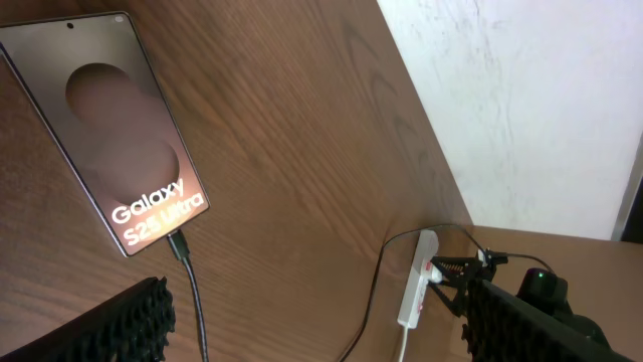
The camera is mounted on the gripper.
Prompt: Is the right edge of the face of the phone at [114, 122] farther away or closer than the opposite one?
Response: Farther away

